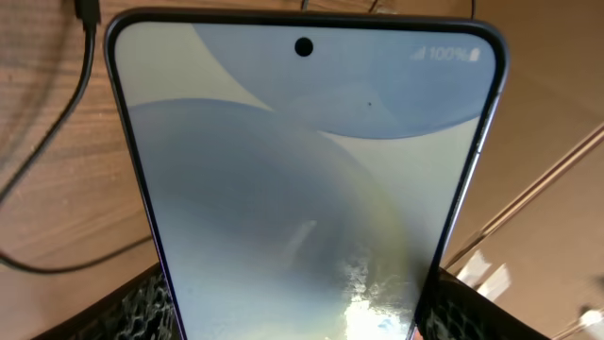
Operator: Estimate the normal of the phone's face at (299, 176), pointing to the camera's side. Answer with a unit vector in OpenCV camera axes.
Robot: (-0.04, 0.46, -0.89)
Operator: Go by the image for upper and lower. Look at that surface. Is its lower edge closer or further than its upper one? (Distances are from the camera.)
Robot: Further.
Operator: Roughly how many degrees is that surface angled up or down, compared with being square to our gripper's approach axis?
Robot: 1° down.
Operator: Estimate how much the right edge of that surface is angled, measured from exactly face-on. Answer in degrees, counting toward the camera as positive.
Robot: 3
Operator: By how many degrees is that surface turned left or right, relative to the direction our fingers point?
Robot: 2° left.
